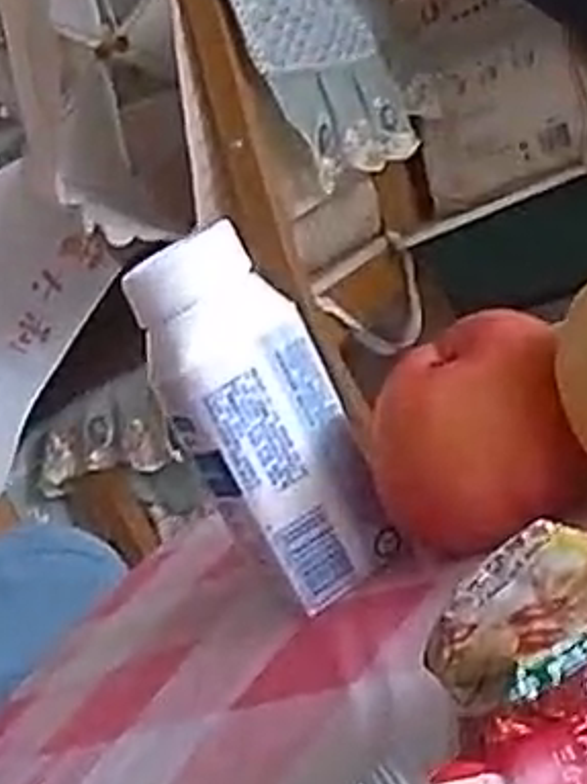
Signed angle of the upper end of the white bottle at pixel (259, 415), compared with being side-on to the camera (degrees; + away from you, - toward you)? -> -7
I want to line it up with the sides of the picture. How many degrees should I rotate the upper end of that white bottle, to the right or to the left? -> Turn it right by 29 deg.
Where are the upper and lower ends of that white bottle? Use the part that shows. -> (168, 246) and (355, 585)
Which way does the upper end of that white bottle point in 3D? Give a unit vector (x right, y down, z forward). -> (-0.49, -0.87, -0.12)
